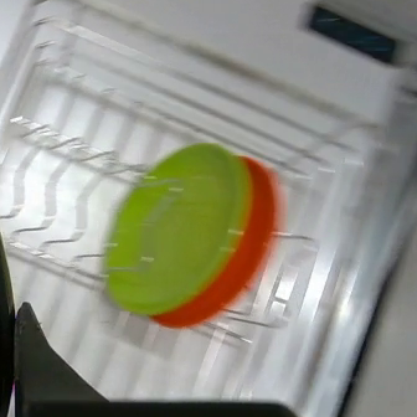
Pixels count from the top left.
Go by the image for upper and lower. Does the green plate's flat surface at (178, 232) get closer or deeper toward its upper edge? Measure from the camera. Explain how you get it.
Normal (right, down, forward): (-0.64, -0.44, -0.63)
Result: Deeper.
